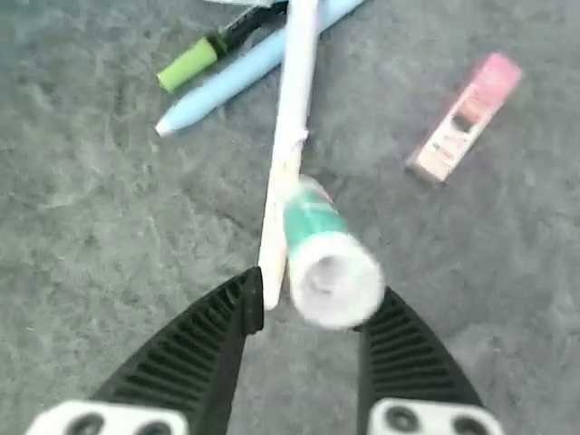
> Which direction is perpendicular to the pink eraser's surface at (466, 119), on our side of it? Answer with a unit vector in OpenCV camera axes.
[0.03, 0.03, -1.00]
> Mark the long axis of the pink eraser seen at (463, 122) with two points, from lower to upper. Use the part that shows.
(423, 176) and (509, 60)
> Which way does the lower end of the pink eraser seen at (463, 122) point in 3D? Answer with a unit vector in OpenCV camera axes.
[-0.60, 0.80, 0.01]
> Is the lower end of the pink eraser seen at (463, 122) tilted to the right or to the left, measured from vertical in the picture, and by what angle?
37 deg to the left
